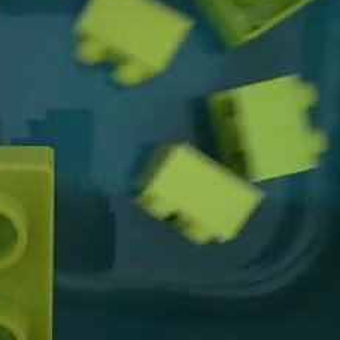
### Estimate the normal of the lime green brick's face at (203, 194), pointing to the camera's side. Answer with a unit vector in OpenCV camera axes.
[0.19, 0.05, -0.98]

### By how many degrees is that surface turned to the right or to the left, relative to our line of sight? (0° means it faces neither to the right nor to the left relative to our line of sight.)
To the right by 14 degrees

